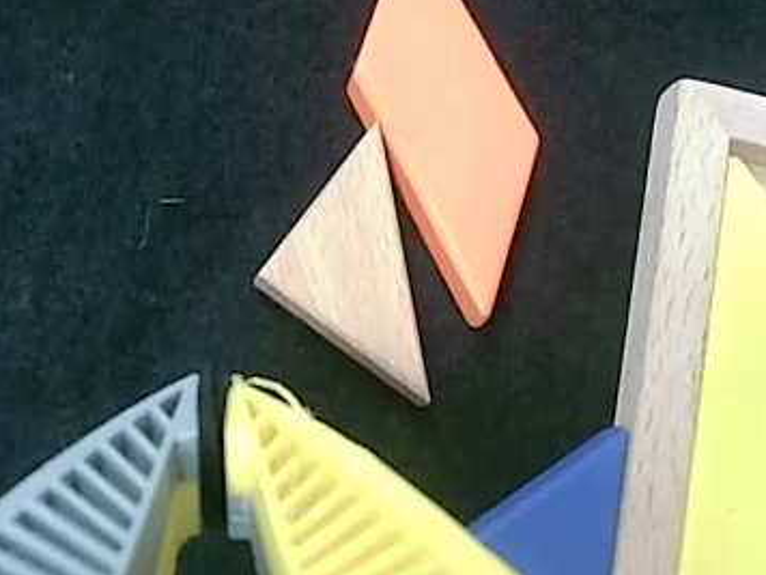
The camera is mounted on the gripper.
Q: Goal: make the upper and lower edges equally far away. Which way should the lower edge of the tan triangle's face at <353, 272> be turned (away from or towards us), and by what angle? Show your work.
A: Normal (right, down, forward): (0.25, -0.18, -0.95)
Result: turn it away from us by 12°
